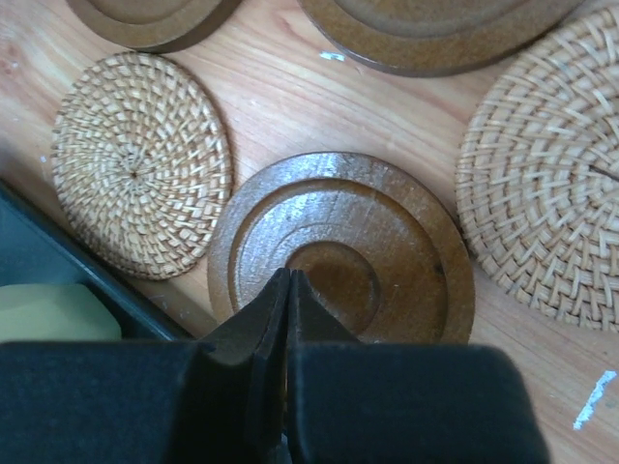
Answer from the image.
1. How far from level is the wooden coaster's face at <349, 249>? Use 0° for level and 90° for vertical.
1°
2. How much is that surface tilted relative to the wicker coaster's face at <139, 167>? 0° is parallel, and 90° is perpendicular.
1°
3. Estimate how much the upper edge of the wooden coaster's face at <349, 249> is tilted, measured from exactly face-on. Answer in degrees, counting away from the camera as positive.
-14
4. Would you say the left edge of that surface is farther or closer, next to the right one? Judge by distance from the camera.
Farther
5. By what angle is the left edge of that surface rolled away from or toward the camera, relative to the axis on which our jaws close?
Away from the camera by 21°
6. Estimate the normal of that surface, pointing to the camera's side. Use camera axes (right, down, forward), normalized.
x=-0.35, y=0.19, z=-0.92
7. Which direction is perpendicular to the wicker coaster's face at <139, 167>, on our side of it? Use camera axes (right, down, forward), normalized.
x=-0.34, y=0.18, z=-0.92
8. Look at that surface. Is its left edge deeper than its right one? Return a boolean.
True
